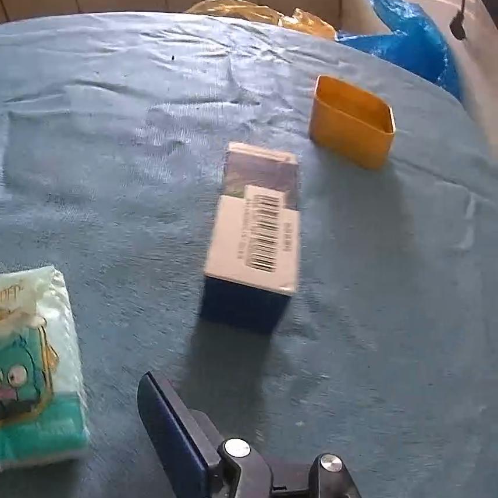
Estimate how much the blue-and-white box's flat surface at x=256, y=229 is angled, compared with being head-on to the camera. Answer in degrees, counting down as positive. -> -41
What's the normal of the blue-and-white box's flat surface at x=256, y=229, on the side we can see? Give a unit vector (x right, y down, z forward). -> x=0.14, y=-0.60, z=-0.79
